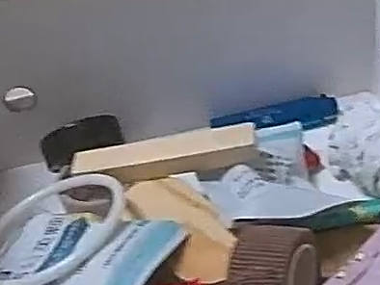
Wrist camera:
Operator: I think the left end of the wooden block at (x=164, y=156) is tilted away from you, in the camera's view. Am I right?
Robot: Yes.
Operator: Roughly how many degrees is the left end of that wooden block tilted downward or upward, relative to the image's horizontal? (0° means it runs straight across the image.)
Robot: 8° downward.
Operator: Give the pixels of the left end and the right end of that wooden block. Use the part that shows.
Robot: (x=71, y=169) and (x=256, y=143)
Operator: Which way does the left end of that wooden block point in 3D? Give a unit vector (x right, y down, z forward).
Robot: [-0.98, 0.14, 0.15]
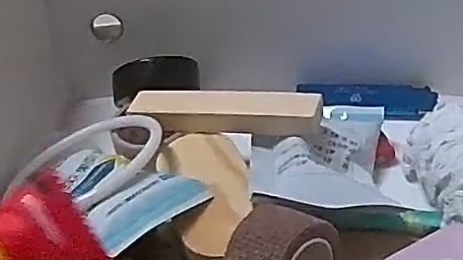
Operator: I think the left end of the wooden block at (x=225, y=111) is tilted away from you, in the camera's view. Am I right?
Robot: Yes.
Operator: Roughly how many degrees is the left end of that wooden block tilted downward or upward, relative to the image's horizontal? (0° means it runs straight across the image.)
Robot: 3° upward.
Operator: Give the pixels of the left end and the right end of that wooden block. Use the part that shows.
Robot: (x=129, y=107) and (x=321, y=118)
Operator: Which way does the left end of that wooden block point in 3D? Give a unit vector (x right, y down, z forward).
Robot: [-0.93, -0.07, 0.36]
